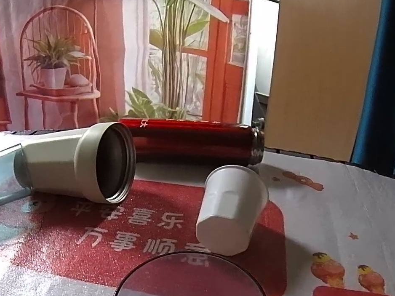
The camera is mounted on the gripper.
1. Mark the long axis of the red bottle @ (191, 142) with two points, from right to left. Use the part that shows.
(263, 150) and (118, 137)
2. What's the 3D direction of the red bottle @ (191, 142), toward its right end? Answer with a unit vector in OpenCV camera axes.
[0.99, 0.09, -0.04]
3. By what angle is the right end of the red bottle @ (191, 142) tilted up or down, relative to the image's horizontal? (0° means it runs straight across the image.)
5 deg down
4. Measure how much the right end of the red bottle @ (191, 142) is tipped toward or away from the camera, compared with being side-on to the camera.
4 deg toward
